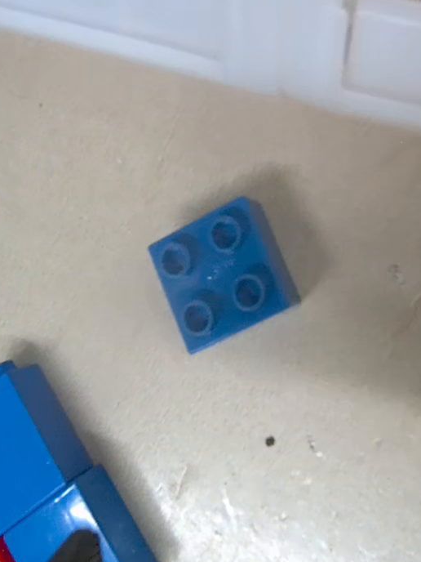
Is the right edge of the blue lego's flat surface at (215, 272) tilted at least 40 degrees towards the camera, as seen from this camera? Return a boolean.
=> False
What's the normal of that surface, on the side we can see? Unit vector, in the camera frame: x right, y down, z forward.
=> [-0.30, 0.02, -0.96]
